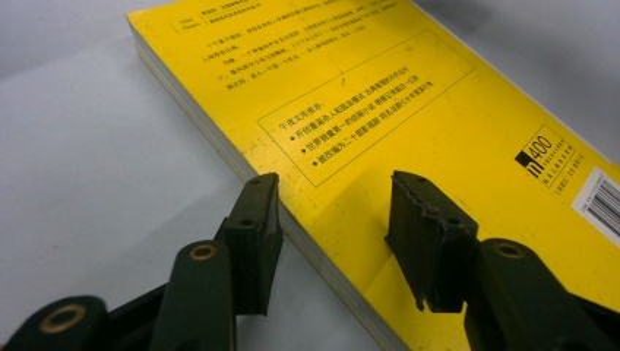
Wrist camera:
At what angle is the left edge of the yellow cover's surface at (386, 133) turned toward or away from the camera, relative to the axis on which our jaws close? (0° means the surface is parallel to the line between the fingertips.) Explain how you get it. Normal (right, down, forward): (0.22, -0.45, -0.87)
Line between the fingertips: (1.00, 0.00, 0.00)
Result: 13 degrees toward.
